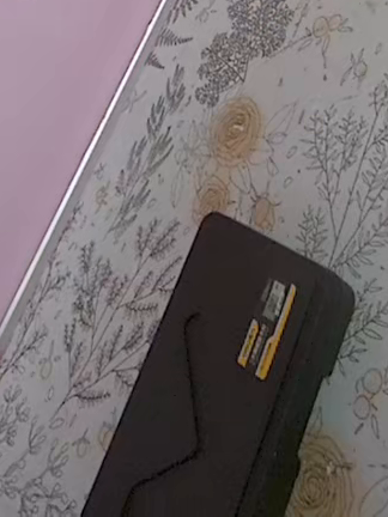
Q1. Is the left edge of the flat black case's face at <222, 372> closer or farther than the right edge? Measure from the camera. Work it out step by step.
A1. Normal (right, down, forward): (-0.64, -0.28, -0.71)
Result: Farther

